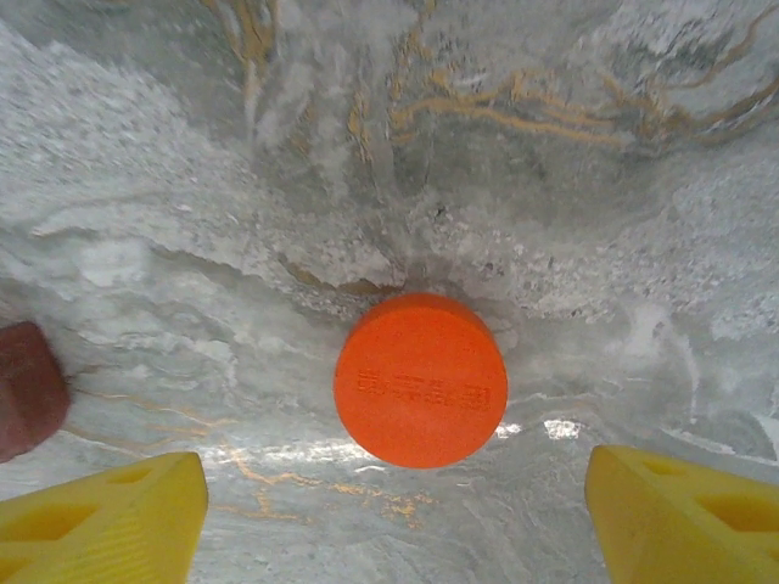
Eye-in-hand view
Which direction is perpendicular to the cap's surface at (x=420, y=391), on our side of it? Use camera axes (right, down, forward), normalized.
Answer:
(-0.08, 0.20, -0.98)
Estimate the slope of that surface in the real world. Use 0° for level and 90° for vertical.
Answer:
2 deg
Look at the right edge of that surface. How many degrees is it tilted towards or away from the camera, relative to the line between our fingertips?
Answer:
4 deg towards the camera
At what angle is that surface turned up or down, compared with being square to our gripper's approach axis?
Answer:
13 deg up
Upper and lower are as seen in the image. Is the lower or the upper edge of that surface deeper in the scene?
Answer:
the lower edge
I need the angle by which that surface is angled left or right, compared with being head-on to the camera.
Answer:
1 deg left
